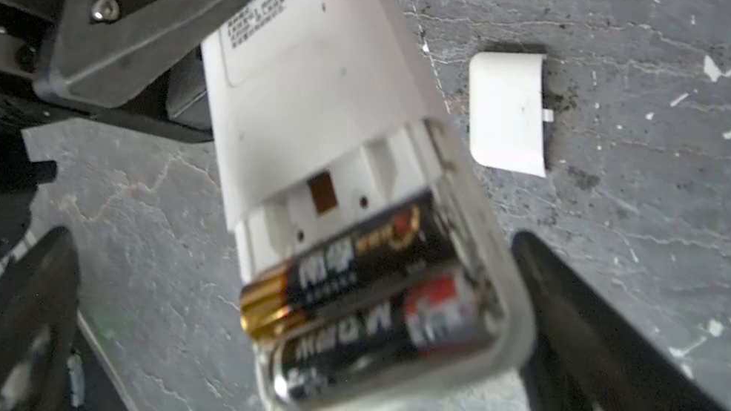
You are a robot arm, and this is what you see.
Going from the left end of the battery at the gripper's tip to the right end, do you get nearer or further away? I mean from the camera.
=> nearer
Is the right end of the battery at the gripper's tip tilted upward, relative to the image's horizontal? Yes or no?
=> yes
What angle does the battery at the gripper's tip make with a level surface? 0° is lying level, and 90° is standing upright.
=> 9°
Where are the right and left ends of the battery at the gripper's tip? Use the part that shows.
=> 443,219 and 240,319
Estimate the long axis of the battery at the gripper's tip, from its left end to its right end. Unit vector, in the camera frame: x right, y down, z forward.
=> x=0.82, y=-0.40, z=-0.41
